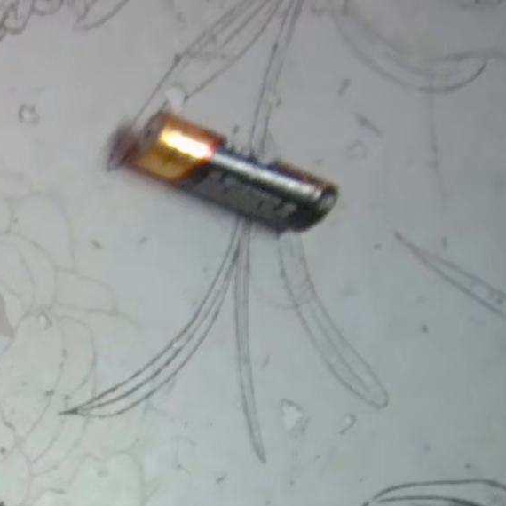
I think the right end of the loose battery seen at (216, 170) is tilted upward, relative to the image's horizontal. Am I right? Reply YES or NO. NO
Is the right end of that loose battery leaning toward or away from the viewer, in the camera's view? Away
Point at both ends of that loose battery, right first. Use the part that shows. (326, 217) and (118, 128)
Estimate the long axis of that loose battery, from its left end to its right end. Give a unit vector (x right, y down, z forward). (0.75, 0.46, 0.49)
